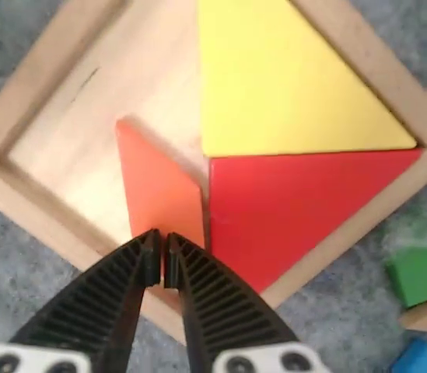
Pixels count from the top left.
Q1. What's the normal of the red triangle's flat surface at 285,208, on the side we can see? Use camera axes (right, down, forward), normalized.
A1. [0.09, 0.31, -0.95]

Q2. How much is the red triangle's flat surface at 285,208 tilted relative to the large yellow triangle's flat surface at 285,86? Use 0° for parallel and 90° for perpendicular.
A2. 1°

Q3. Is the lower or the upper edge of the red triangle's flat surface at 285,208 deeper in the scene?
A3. lower

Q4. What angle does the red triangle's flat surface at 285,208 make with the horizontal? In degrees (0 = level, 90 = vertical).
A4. 3°

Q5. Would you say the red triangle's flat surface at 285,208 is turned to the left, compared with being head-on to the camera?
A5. no

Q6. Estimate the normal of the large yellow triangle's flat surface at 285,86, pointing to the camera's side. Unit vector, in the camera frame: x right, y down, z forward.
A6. [0.06, 0.30, -0.95]

